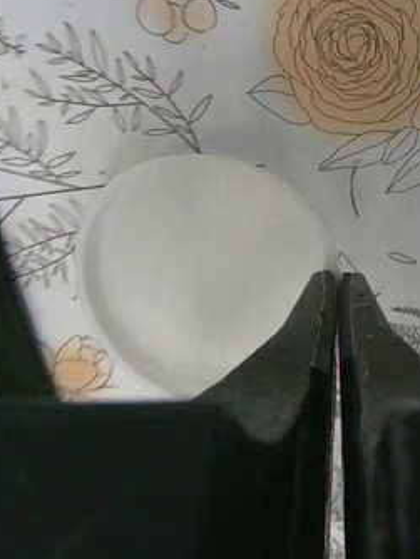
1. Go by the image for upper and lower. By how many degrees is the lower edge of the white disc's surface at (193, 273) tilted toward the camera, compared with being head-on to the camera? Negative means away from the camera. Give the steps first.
Normal (right, down, forward): x=-0.23, y=0.30, z=-0.93
Result: -17
